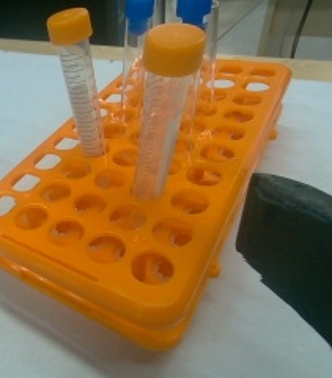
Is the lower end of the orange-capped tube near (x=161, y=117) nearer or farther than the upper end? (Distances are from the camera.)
Farther.

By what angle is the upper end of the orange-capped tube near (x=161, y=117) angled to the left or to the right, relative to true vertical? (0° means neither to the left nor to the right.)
6 deg right.

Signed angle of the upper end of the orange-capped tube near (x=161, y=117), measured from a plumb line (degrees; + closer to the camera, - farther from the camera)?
11

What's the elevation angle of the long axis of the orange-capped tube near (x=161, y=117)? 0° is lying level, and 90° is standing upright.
78 deg.

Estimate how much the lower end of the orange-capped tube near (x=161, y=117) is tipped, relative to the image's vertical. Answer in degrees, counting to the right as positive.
-10

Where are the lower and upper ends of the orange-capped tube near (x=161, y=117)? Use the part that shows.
(x=146, y=200) and (x=178, y=24)

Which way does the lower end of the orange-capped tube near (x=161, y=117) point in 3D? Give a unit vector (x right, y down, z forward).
(-0.15, 0.62, 0.77)

